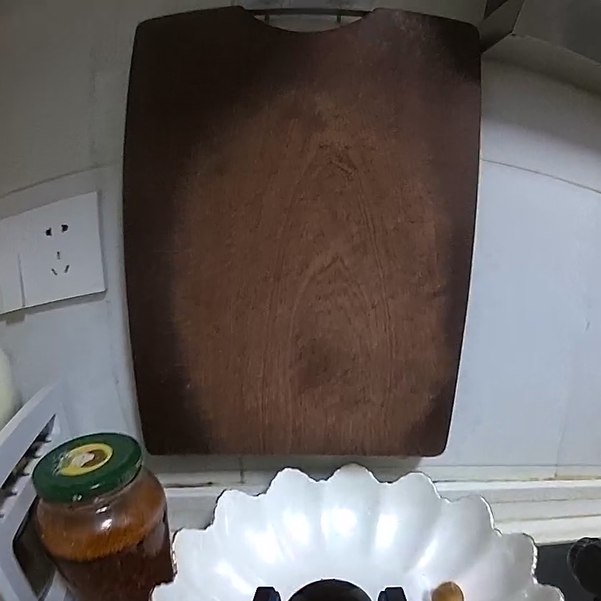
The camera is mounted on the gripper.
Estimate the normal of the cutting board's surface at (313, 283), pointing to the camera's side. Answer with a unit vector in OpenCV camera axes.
[-0.01, 0.14, -0.99]

